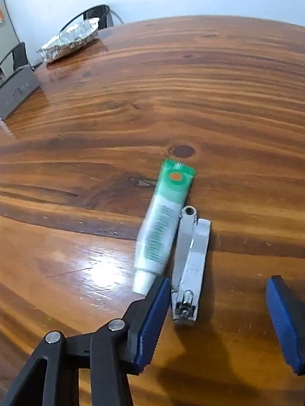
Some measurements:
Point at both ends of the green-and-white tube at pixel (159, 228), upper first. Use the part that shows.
(181, 162) and (141, 294)

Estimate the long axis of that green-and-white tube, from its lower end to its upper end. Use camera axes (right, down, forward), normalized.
x=0.30, y=-0.85, z=0.44

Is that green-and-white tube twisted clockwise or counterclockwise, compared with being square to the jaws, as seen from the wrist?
CW.

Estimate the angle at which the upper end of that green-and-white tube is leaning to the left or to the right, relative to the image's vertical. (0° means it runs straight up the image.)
Right by 17 deg.

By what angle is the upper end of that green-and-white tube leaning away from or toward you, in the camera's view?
Away by 23 deg.

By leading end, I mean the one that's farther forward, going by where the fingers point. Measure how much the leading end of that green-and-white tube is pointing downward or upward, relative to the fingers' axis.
Up by 49 deg.

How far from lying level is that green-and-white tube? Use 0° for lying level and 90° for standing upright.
1 deg.

